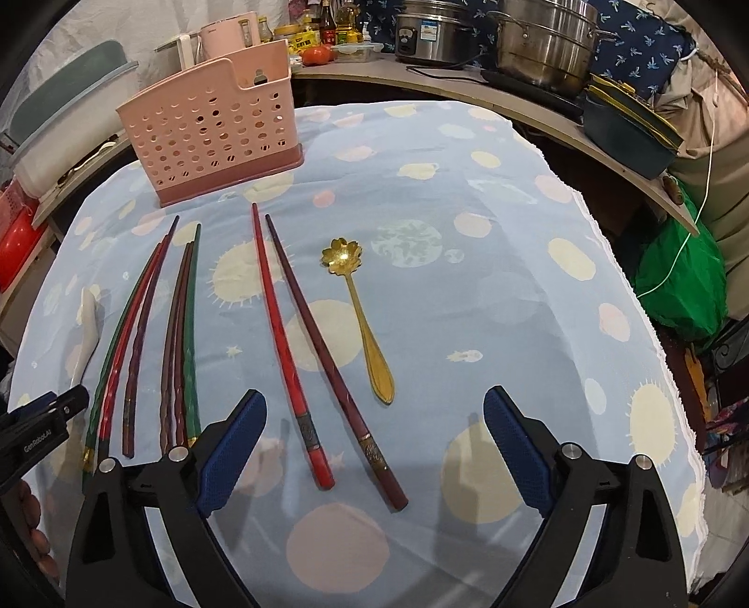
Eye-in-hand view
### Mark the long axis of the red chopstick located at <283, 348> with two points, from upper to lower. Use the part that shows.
<253, 203> and <329, 489>

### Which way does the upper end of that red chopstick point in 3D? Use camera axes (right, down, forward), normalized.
x=-0.38, y=-0.75, z=0.54

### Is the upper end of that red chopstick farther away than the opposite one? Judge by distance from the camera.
yes

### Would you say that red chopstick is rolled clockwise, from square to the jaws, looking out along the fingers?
no

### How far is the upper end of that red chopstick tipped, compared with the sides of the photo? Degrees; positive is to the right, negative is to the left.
-15

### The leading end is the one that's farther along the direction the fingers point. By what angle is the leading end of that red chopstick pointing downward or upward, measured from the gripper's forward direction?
up by 41 deg

